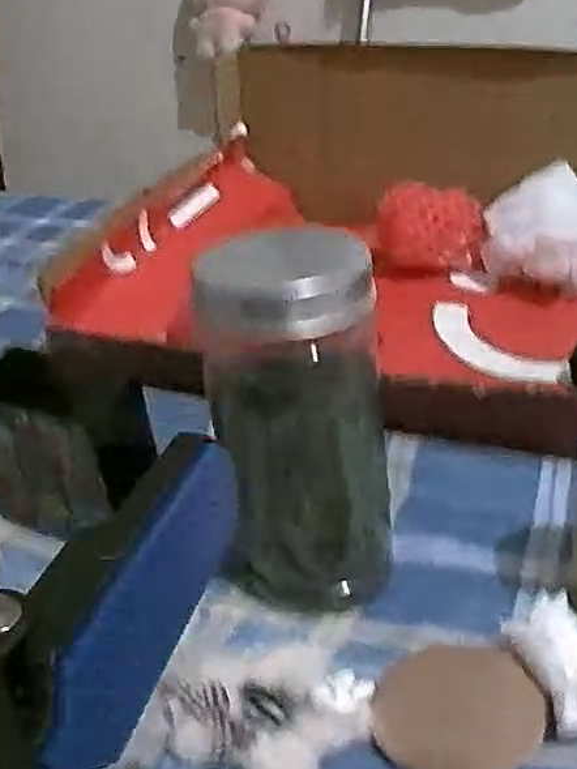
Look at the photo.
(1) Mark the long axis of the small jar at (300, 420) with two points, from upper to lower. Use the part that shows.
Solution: (283, 228) and (327, 610)
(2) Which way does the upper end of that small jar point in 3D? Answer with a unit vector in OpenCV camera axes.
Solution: x=-0.09, y=-0.88, z=-0.48
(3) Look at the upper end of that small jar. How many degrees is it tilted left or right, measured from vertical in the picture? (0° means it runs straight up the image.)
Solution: 7° left
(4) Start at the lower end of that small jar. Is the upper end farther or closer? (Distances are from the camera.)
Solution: closer
